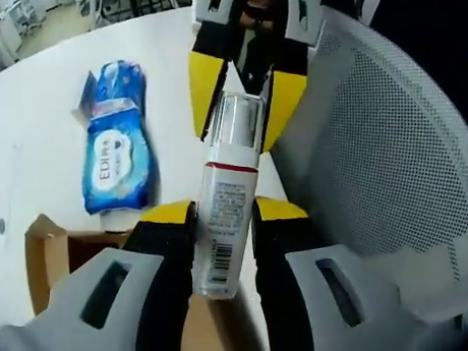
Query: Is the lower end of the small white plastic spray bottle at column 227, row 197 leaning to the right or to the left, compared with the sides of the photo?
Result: left
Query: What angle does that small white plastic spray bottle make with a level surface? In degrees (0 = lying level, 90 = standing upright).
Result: 18°
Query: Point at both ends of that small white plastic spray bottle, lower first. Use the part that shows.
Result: column 210, row 298 and column 241, row 93
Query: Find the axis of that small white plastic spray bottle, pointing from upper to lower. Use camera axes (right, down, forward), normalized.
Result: (-0.14, 0.99, -0.06)
